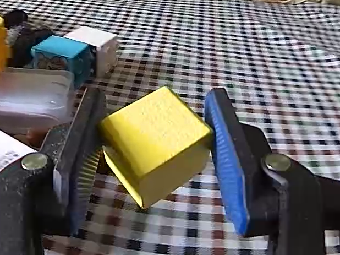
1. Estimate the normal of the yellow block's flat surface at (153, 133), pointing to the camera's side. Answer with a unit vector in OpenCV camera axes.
x=-0.03, y=-0.49, z=-0.87
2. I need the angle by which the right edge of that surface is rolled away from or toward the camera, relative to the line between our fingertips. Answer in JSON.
{"direction": "toward", "degrees": 4}
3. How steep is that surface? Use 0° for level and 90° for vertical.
23 degrees.
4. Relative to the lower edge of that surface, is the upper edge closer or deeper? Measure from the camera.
Deeper.
